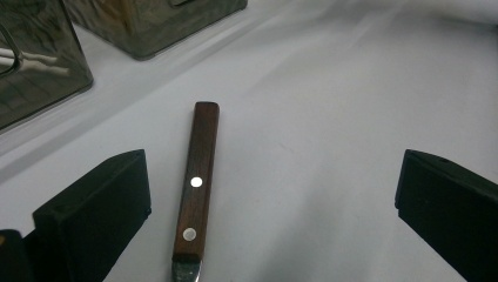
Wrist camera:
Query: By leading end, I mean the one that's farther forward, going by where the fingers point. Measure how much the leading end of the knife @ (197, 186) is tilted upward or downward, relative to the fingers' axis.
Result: 34° upward
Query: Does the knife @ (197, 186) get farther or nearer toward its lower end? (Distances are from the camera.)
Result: nearer
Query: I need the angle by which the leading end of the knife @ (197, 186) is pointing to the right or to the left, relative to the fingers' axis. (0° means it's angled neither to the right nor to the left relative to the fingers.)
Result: 0°
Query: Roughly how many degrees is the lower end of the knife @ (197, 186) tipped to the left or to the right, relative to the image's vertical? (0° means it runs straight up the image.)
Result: 8° to the left
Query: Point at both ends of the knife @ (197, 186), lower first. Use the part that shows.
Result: (184, 281) and (208, 102)
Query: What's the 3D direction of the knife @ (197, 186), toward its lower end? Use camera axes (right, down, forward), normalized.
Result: [0.01, 0.79, -0.62]
